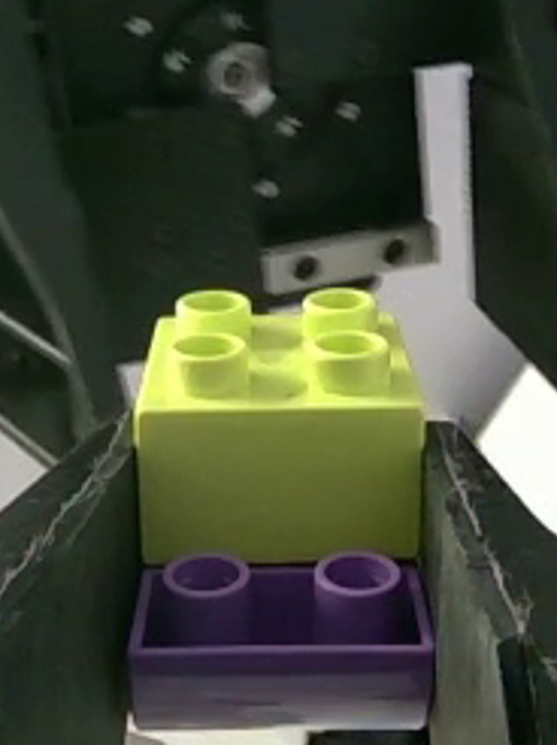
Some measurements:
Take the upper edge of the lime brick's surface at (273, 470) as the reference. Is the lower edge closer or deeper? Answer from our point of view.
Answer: deeper
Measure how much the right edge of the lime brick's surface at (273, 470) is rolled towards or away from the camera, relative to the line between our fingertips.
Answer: 3 deg away
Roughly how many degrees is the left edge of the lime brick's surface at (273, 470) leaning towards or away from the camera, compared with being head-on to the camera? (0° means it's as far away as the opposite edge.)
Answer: 1 deg away
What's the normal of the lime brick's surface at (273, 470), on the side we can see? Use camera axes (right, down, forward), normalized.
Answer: [-0.01, 0.31, -0.95]
